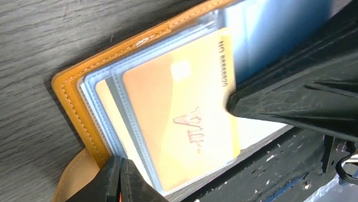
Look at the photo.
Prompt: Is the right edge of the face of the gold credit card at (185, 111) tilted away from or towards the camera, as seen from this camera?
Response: away

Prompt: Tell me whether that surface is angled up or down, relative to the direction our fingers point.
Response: up

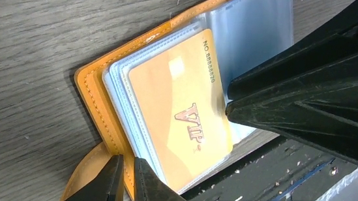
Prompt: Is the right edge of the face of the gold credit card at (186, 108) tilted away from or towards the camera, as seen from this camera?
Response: away

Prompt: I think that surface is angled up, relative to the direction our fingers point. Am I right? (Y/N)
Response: Y

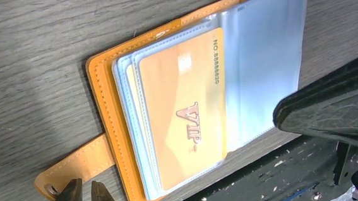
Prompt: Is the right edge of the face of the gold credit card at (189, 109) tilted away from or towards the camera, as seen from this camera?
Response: away

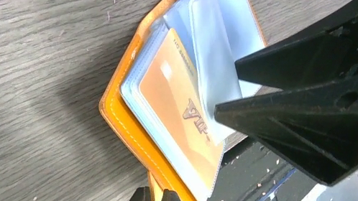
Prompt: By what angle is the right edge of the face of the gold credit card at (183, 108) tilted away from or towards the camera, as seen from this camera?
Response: away by 59 degrees

